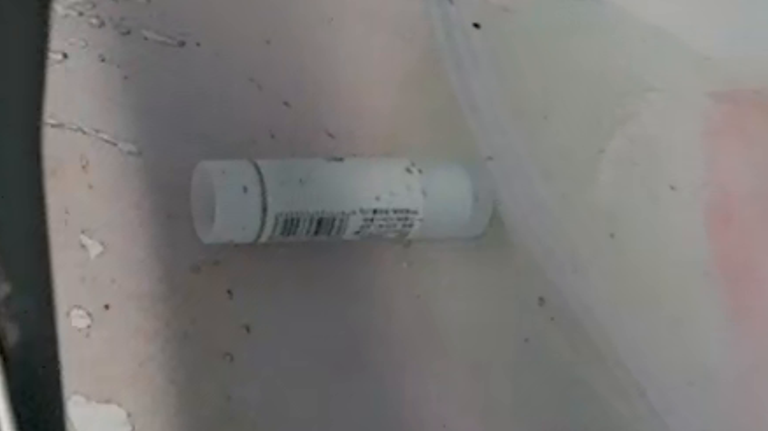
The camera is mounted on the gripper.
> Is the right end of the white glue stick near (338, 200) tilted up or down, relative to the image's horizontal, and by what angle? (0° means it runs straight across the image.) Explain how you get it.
Ends: right (493, 202); left (192, 199)
Result: down by 1°
